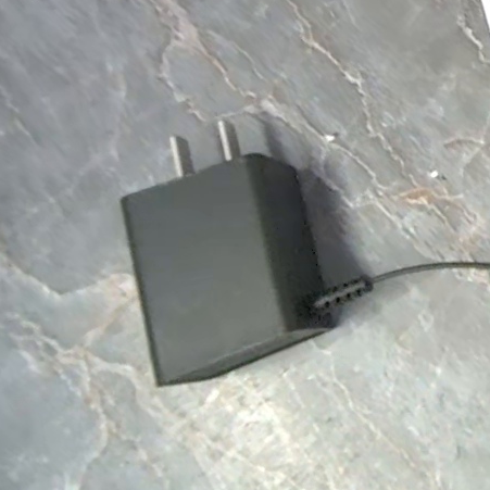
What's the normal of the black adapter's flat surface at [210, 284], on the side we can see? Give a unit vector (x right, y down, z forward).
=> [-0.44, -0.13, -0.89]
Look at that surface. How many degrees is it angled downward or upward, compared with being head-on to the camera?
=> upward by 6 degrees
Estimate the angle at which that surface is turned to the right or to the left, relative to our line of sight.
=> to the left by 28 degrees
